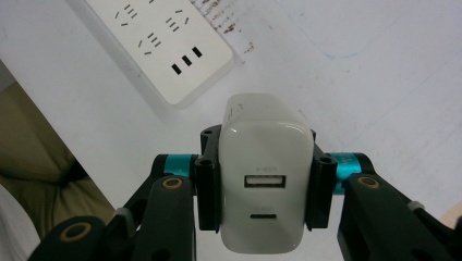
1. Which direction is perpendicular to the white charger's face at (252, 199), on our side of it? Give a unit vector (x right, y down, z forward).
x=-0.01, y=0.31, z=-0.95
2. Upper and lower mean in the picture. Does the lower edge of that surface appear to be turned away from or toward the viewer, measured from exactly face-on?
away from the viewer
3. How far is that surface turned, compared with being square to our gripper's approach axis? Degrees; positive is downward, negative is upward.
0
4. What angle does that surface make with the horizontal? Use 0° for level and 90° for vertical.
21 degrees
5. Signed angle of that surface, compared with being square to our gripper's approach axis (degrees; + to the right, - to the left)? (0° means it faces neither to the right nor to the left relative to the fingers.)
-1
